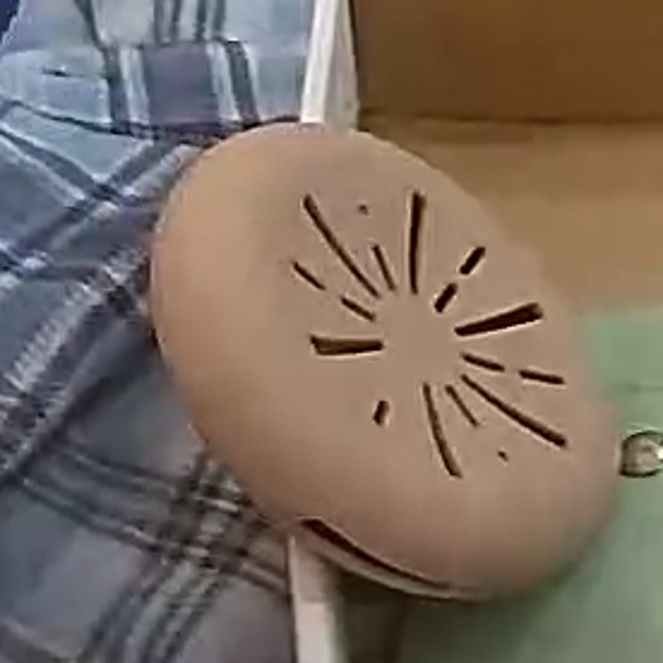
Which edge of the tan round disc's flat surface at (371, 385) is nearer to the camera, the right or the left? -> Left.
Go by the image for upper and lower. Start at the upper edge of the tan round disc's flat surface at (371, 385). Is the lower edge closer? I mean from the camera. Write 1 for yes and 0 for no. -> 1
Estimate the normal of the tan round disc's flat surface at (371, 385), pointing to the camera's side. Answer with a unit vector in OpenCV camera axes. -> [0.66, -0.44, -0.61]
